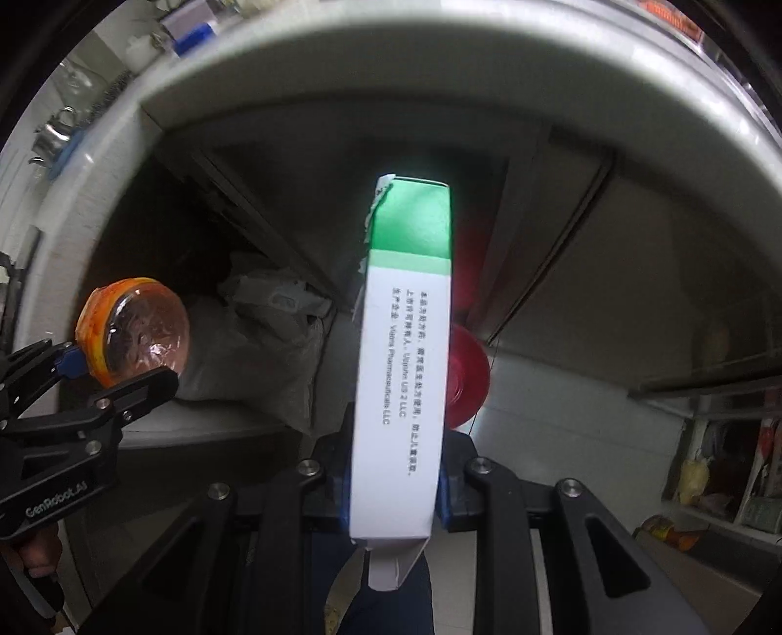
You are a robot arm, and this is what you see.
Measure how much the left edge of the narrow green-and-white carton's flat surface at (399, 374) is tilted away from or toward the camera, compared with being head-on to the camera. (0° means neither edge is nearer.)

6° toward

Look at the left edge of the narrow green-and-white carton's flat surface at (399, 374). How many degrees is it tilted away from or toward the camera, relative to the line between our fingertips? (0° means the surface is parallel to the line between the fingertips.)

5° toward

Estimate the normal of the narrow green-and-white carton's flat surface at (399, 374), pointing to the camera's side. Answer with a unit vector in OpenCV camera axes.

[0.08, -0.20, -0.98]

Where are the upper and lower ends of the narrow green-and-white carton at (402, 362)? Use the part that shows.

(408, 178) and (392, 545)

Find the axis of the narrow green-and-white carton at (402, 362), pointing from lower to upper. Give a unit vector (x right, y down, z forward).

[0.05, -0.98, 0.20]

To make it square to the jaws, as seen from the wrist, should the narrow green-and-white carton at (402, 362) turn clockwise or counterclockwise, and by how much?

turn it 3° counterclockwise

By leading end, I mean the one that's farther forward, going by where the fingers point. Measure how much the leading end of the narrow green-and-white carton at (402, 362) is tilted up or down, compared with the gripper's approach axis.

66° up

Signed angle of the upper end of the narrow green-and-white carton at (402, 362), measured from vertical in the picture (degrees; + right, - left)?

3

